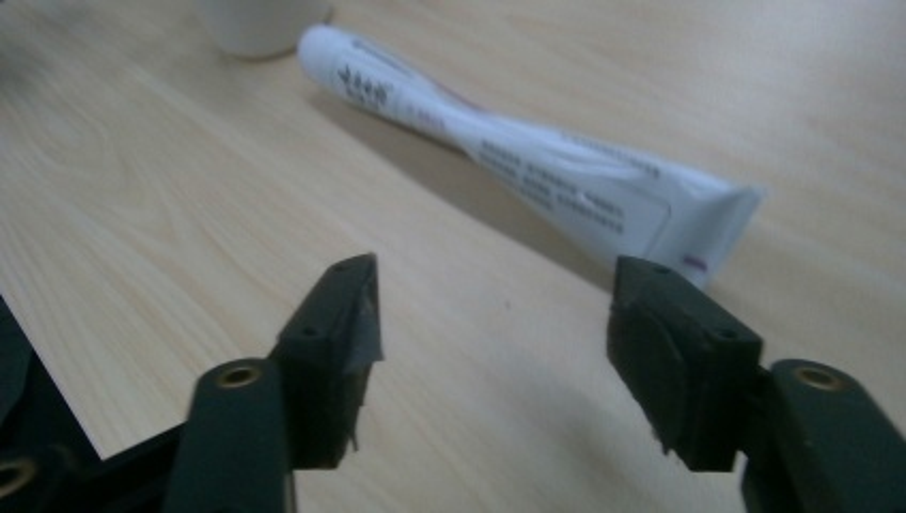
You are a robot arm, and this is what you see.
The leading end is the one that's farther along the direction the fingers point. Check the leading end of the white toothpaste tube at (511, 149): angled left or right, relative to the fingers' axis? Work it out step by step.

Ends: left (300, 38); right (723, 262)
Axis, right to left (right, down, forward): x=-0.75, y=-0.52, z=0.42
Fingers: x=-0.01, y=-0.31, z=0.95
Result: Left

